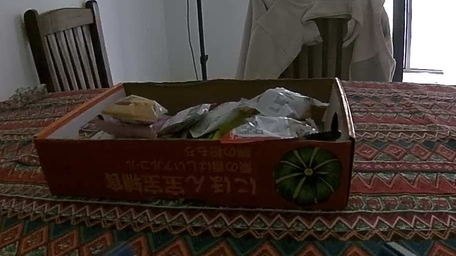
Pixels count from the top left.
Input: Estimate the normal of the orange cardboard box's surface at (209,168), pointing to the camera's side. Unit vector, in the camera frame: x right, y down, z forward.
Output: (-0.20, 0.41, -0.89)
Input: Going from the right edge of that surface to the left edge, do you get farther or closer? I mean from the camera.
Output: farther
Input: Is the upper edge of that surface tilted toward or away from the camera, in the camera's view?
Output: toward
